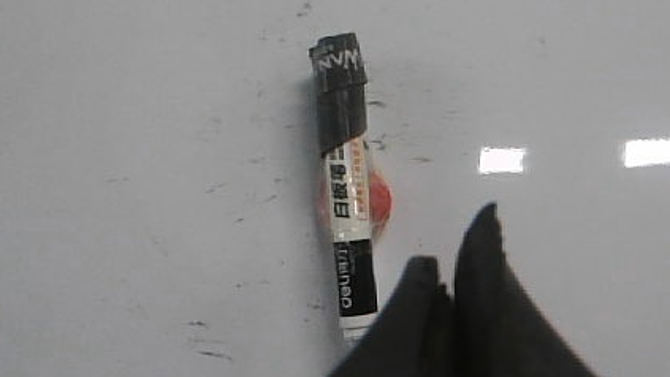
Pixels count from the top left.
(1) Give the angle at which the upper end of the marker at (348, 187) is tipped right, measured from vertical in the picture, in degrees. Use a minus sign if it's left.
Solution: -5
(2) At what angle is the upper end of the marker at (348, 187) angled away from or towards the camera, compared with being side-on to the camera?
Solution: Away by 1 degree.
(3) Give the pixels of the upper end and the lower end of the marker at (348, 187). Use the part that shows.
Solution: (335, 34) and (361, 344)
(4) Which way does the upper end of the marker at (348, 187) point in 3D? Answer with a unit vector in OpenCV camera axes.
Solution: [-0.09, -1.00, 0.02]
